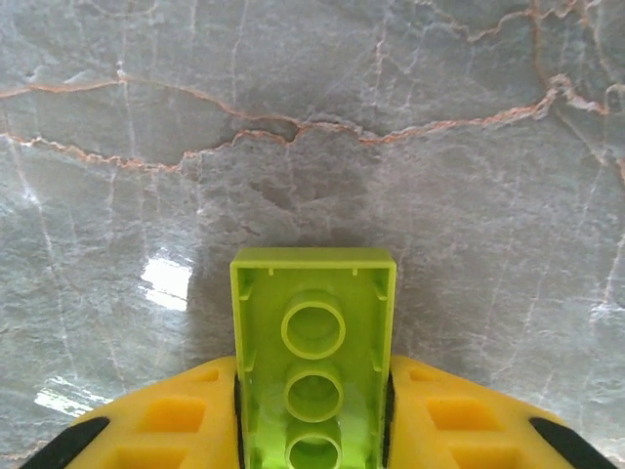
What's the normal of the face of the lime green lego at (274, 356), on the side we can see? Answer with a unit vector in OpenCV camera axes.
(-0.01, 0.26, -0.97)
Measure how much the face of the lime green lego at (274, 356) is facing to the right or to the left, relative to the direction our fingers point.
0 degrees
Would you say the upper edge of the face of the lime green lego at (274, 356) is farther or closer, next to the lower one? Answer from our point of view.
closer
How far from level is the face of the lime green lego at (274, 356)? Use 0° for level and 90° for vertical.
1 degree
